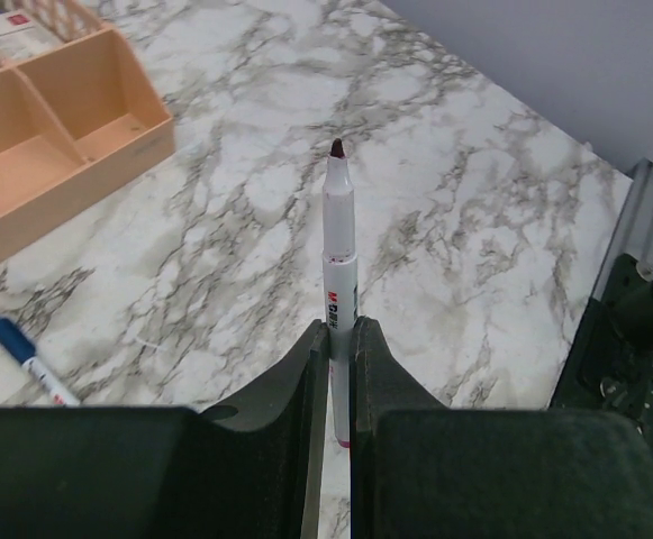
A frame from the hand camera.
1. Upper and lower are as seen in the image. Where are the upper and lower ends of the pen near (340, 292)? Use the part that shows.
(337, 139) and (343, 447)
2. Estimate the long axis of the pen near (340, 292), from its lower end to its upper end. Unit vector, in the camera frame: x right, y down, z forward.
x=-0.03, y=-0.82, z=-0.57
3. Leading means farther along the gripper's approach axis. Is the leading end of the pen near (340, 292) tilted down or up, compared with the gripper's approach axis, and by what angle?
75 degrees up
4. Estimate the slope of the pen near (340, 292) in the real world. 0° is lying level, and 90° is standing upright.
61 degrees
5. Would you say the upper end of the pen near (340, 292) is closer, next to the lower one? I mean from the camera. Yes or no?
Yes
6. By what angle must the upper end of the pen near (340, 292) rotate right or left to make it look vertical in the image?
Turn it 1 degree right
